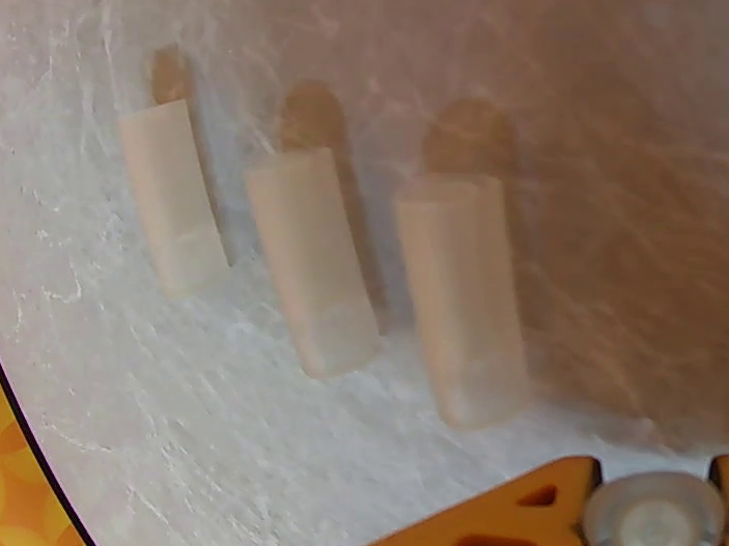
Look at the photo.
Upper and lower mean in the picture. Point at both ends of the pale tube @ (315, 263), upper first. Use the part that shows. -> (288, 152) and (348, 371)
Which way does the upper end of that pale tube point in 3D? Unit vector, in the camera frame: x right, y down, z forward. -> [-0.23, -0.90, -0.36]
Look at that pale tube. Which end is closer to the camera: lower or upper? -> the upper end
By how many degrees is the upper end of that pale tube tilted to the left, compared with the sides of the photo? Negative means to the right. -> 15
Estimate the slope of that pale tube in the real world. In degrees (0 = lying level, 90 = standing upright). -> 2°
